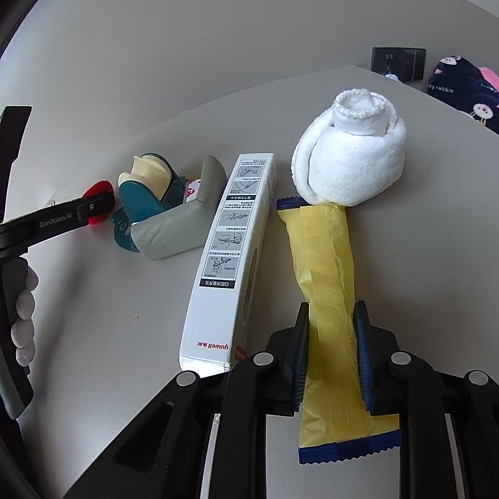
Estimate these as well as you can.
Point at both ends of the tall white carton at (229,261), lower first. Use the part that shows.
(213,376) and (259,149)
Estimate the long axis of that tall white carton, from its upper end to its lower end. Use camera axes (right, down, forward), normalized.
(-0.15, 0.84, -0.53)
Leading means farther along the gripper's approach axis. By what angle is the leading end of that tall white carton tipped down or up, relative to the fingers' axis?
Up by 42°.
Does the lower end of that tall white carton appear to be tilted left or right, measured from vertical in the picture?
Left.
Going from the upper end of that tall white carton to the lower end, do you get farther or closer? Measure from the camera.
Closer.
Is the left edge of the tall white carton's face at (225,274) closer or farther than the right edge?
Farther.
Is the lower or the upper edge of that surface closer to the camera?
The lower edge.
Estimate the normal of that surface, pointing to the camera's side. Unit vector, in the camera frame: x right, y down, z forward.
(-0.22, -0.56, -0.80)
